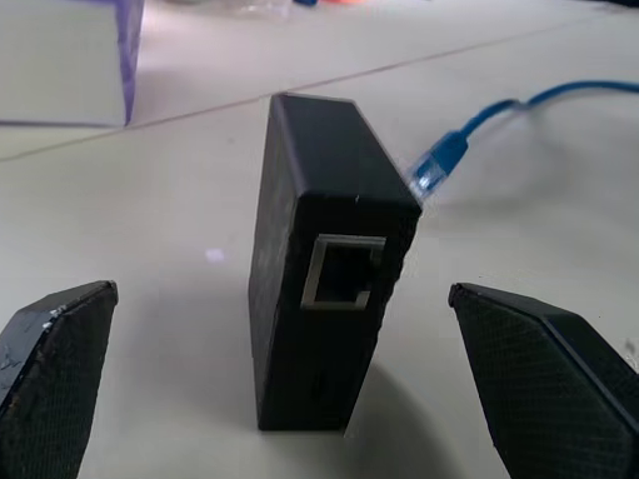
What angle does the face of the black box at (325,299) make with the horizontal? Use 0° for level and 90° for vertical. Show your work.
Normal (right, down, forward): x=0.10, y=0.53, z=-0.84
Up: x=0.14, y=-0.81, z=-0.57
Result: 86°
